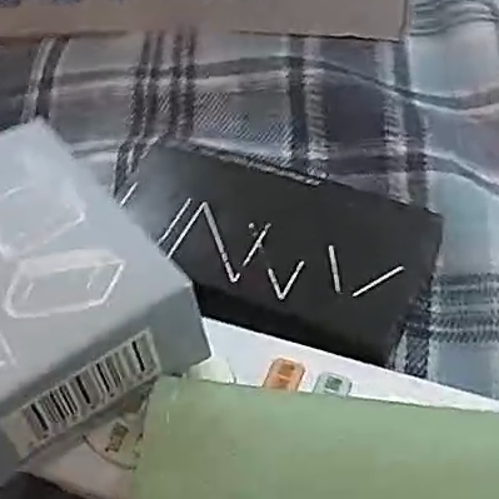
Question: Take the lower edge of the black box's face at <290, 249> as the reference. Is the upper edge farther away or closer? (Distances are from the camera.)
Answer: farther away

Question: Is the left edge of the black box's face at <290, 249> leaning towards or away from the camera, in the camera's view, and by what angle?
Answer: away from the camera by 3°

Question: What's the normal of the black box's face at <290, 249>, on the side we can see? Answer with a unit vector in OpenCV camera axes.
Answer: (-0.08, -0.60, -0.79)

